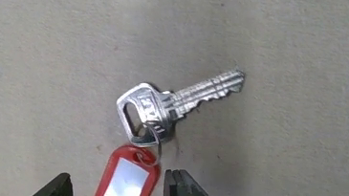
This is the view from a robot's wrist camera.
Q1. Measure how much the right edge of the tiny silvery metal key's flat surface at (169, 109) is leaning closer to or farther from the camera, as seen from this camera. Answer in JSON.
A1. {"direction": "closer", "degrees": 20}

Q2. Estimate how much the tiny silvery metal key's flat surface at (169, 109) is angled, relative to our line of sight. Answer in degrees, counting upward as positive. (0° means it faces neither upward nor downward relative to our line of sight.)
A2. -12

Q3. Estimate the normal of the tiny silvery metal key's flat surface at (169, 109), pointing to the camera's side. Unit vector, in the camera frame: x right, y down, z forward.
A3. x=-0.32, y=0.17, z=-0.93

